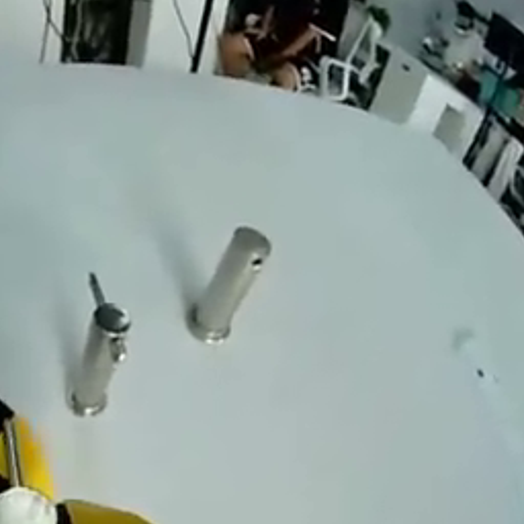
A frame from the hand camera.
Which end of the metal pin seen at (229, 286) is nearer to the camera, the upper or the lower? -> the upper end
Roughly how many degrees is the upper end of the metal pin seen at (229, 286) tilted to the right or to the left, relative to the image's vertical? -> to the right by 29°
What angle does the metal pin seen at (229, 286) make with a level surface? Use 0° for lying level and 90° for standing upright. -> 89°
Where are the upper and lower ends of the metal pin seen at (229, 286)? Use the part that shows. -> (257, 231) and (198, 339)
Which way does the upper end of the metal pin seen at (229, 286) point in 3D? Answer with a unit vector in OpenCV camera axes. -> (0.43, -0.71, -0.56)
